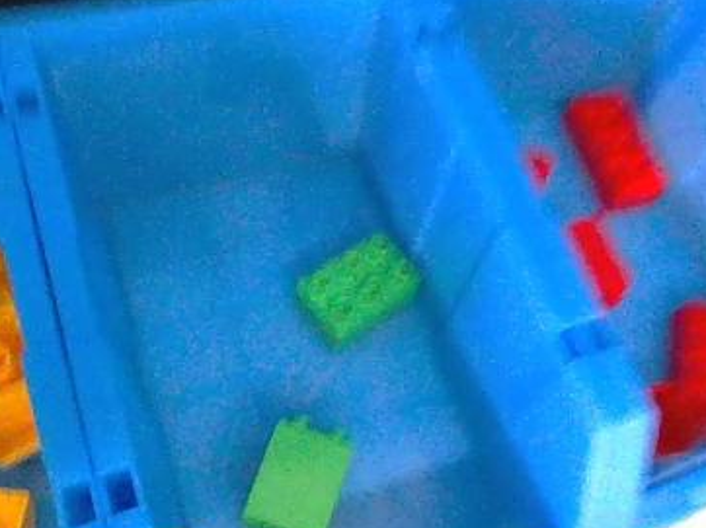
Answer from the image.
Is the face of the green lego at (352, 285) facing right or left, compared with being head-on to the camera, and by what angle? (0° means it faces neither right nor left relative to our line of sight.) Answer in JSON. {"direction": "right", "degrees": 5}
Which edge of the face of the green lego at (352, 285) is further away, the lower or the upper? upper
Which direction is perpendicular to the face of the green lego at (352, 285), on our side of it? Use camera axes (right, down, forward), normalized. (0.08, -0.49, -0.87)
